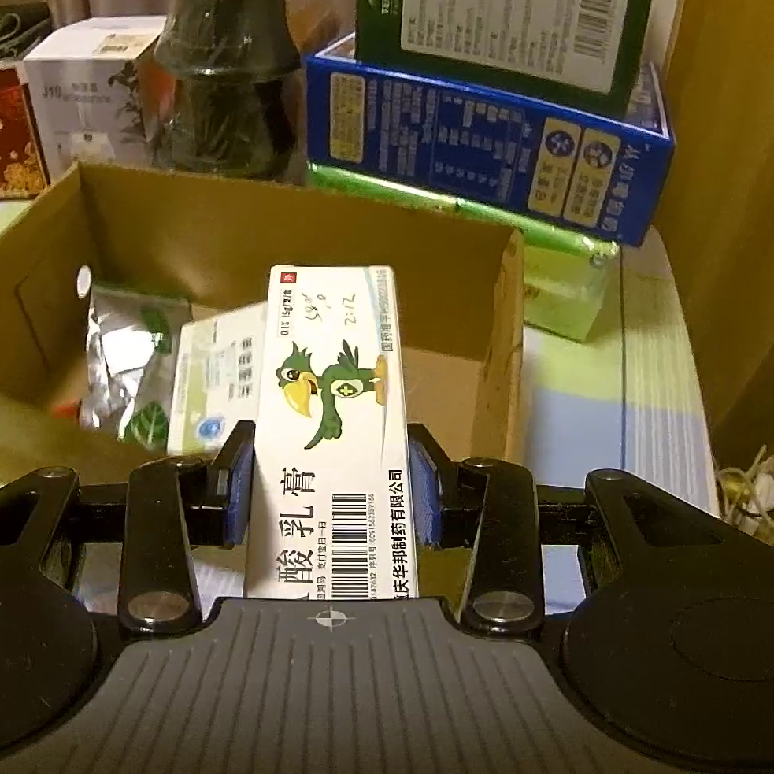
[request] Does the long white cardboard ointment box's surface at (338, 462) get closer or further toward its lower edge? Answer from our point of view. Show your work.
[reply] Normal (right, down, forward): x=0.07, y=-0.51, z=-0.86
Result: closer
